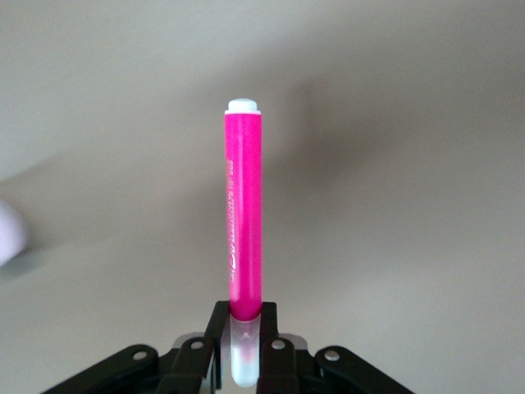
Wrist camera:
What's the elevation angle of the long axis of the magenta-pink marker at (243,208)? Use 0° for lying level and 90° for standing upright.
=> 19 degrees.
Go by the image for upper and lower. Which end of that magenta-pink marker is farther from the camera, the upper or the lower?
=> The lower end.
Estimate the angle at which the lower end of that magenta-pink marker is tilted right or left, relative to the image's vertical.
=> Right by 1 degree.
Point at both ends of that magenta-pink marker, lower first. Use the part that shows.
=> (245,320) and (242,98)
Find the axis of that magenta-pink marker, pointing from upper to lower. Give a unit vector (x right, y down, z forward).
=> (0.00, 0.98, 0.17)
